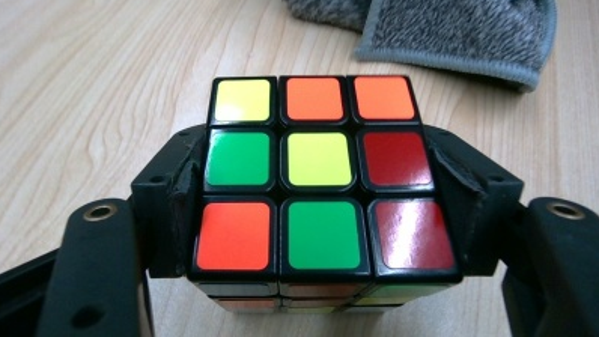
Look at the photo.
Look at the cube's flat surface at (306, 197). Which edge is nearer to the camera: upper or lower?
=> lower
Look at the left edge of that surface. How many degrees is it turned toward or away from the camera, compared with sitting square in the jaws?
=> away by 3°
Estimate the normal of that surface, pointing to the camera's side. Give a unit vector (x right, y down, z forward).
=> (-0.02, -0.52, -0.86)
